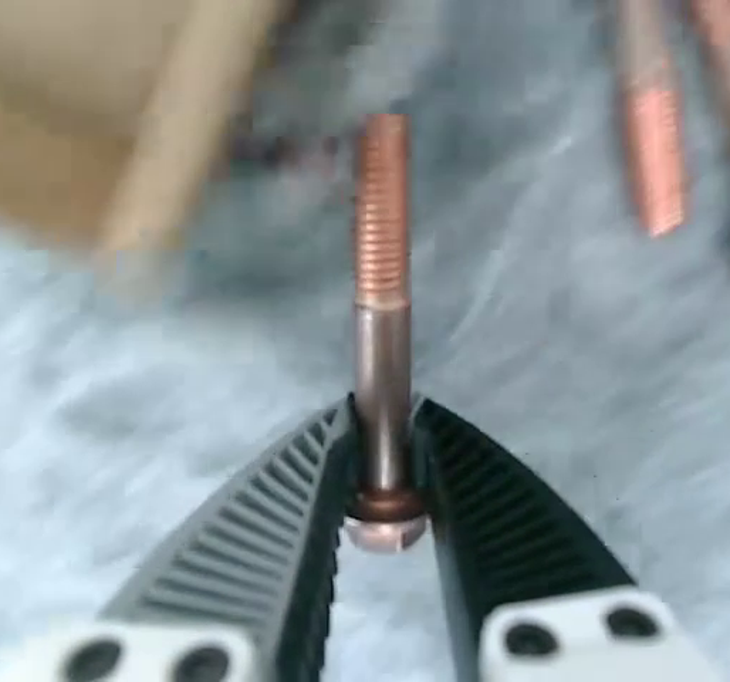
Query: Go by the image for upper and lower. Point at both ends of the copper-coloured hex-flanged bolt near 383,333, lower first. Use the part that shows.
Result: 384,551 and 382,114
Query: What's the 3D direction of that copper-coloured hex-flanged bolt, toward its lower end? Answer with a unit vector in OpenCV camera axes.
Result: (0.01, 1.00, 0.06)
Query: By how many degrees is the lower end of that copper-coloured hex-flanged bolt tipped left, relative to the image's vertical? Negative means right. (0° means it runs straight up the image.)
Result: 0
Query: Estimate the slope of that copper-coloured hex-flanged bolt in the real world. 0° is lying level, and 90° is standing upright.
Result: 22 deg
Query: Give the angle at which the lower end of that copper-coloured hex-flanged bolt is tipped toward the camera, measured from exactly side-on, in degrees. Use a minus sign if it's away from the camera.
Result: -3
